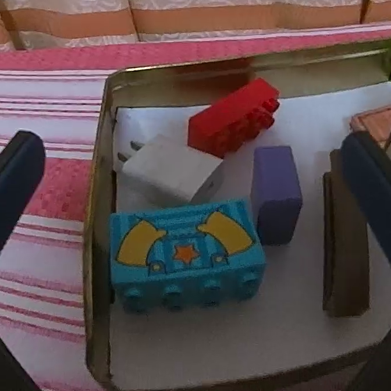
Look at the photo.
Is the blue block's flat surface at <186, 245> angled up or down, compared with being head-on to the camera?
up
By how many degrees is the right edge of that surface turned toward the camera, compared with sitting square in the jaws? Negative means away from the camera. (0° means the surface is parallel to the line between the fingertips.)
2
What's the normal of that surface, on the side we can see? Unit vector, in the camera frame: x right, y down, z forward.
[-0.02, -0.63, -0.78]
